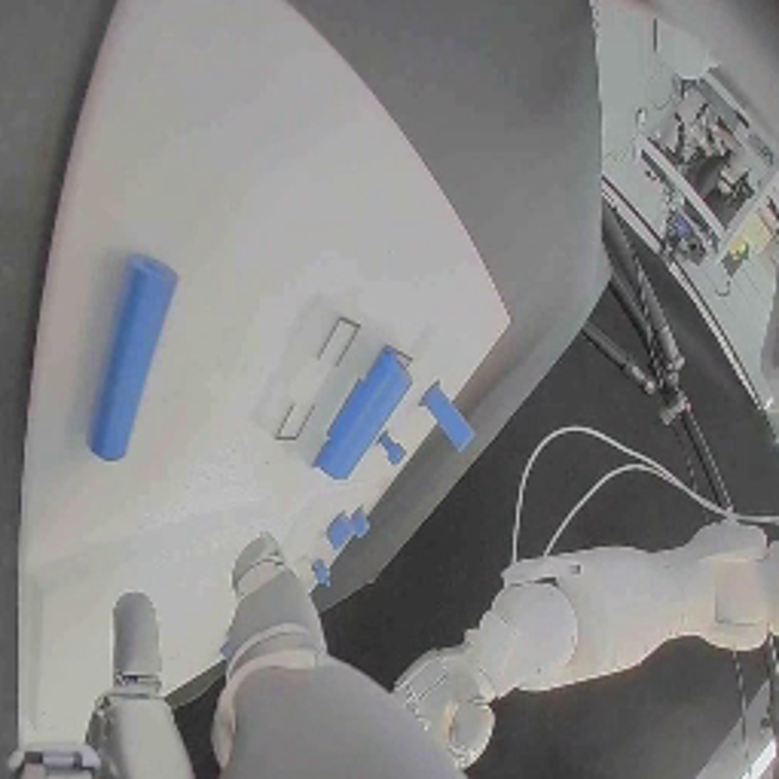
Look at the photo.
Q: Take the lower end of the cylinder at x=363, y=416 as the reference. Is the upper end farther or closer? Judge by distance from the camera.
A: closer
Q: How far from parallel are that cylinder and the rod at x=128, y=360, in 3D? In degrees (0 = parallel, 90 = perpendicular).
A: 2°
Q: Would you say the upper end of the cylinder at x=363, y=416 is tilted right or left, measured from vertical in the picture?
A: right
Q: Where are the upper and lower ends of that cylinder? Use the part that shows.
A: x=403, y=357 and x=324, y=474
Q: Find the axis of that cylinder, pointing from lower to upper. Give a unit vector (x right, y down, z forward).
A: (0.64, -0.75, -0.17)
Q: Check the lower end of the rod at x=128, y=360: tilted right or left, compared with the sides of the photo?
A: left
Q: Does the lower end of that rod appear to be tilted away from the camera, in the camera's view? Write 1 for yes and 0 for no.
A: 1
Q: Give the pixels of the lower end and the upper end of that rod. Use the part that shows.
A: x=103, y=460 and x=158, y=260
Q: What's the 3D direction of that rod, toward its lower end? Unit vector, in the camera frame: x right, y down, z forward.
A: (-0.61, 0.77, 0.17)
